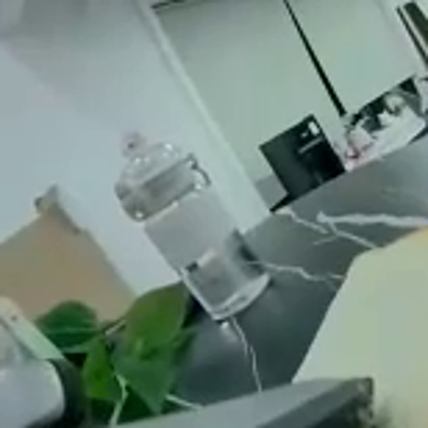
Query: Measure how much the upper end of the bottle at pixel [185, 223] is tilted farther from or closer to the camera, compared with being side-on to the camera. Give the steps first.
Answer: Ends: upper [130, 134]; lower [244, 307]
Axis, lower to upper (right, down, forward): (-0.54, -0.84, -0.06)
Result: 3 deg closer
